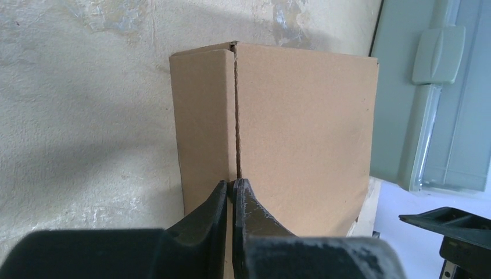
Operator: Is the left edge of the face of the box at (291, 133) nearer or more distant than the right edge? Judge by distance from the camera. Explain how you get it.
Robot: Normal (right, down, forward): (0.73, 0.14, -0.67)
Result: Nearer
